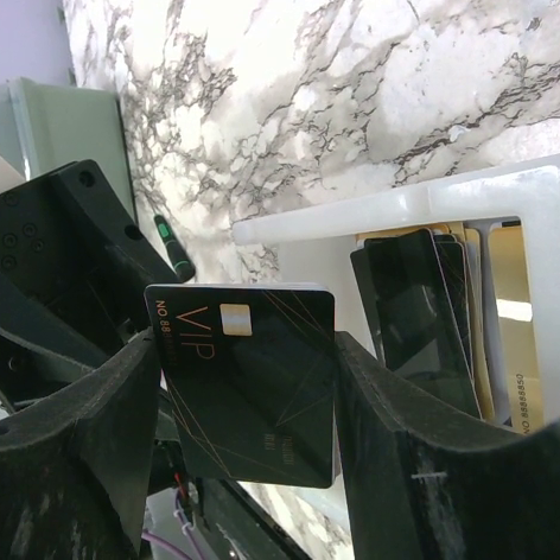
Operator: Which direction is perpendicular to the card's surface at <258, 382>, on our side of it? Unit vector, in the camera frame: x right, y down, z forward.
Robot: (-0.16, 0.44, -0.88)
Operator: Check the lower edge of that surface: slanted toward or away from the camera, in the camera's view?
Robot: Away.
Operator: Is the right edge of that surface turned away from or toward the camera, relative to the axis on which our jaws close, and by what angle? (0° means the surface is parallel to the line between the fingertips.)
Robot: 10° toward.
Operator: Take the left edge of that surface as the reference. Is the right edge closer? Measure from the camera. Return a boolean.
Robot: True
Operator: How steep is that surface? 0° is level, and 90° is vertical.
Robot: 48°.
